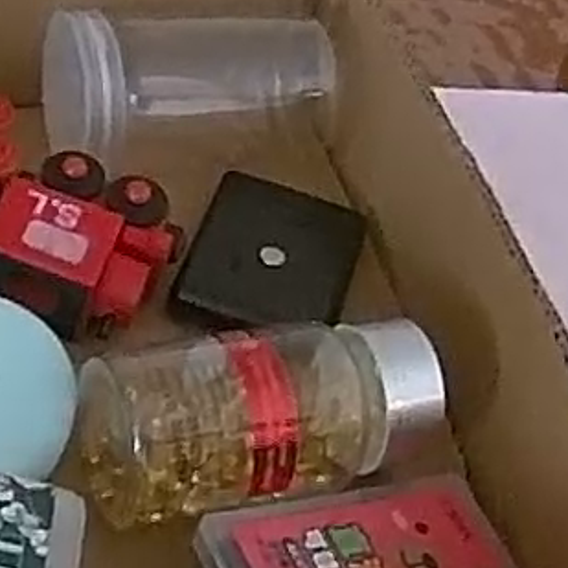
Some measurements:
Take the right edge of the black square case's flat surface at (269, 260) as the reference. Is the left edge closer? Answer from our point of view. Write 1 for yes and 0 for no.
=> 1
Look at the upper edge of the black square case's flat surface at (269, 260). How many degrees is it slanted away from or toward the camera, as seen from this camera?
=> 47 deg away
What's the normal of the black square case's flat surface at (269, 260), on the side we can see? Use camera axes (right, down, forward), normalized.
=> (0.26, -0.70, -0.67)
